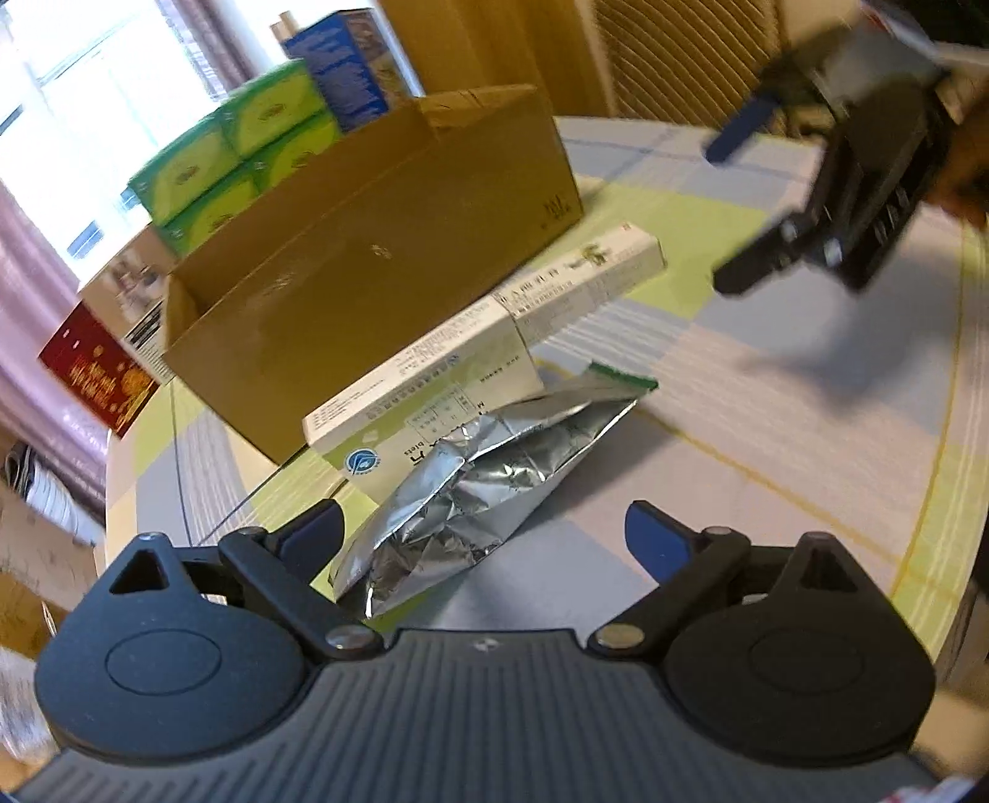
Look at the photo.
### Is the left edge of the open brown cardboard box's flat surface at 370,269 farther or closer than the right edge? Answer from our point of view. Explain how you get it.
Normal (right, down, forward): x=0.60, y=0.47, z=-0.65
Result: Closer.

